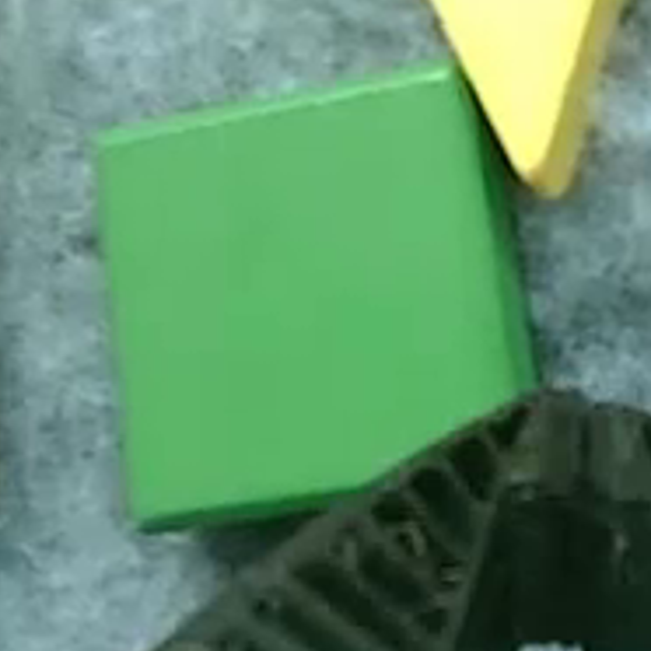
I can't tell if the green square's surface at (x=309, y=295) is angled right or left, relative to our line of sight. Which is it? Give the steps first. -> Normal (right, down, forward): (-0.40, -0.05, -0.91)
Result: left
